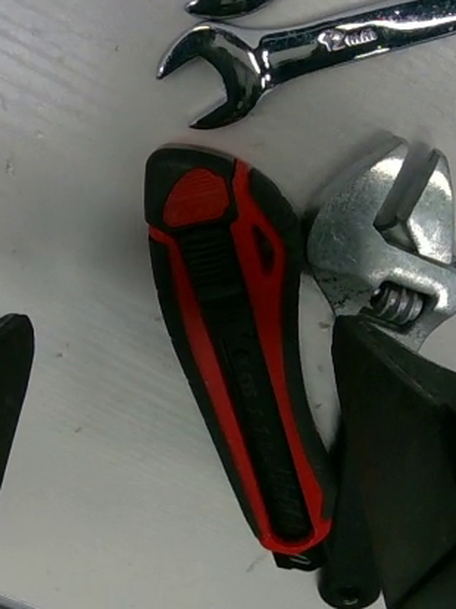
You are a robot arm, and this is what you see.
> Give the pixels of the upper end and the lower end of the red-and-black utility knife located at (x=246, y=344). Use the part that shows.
(x=196, y=138) and (x=301, y=571)
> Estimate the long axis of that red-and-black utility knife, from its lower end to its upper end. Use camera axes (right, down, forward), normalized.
x=-0.21, y=-0.83, z=-0.52
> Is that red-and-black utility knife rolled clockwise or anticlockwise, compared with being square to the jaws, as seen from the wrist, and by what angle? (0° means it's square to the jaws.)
14 degrees anticlockwise
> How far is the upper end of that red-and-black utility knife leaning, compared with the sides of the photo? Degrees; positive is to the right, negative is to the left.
-14
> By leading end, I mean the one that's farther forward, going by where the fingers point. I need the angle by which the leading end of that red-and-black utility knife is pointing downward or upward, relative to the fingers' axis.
67 degrees up
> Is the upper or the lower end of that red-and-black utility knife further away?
lower
